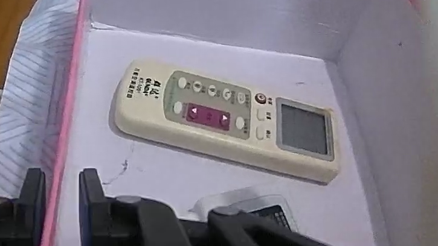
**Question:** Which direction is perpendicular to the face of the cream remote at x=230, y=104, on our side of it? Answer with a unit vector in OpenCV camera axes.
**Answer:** x=0.32, y=-0.57, z=-0.76

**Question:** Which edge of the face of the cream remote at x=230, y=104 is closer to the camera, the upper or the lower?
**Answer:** lower

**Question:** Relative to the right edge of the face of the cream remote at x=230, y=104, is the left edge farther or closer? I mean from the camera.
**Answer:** closer

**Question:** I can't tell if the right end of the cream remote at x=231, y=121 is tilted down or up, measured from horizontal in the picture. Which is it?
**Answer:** down

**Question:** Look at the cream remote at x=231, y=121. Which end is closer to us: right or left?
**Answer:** left

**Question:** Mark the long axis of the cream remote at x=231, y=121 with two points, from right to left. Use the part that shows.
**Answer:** x=344, y=152 and x=117, y=90

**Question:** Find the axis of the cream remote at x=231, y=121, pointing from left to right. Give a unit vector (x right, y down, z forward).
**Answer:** x=0.94, y=0.26, z=0.20

